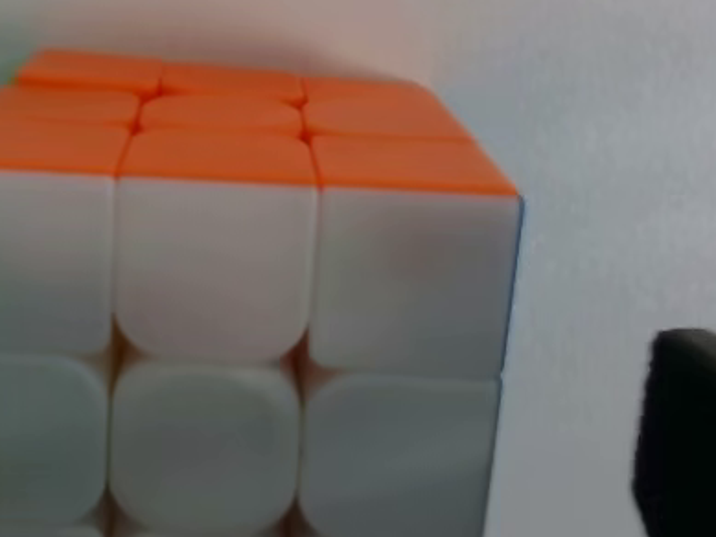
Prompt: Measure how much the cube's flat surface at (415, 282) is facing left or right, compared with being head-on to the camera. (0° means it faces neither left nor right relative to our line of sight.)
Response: Right by 11 degrees.

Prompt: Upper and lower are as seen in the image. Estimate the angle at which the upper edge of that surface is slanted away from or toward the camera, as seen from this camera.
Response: Toward the camera by 17 degrees.

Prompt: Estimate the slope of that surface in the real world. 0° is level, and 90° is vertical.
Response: 5 degrees.

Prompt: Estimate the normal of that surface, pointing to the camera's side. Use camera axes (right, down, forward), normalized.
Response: x=0.13, y=0.28, z=-0.95

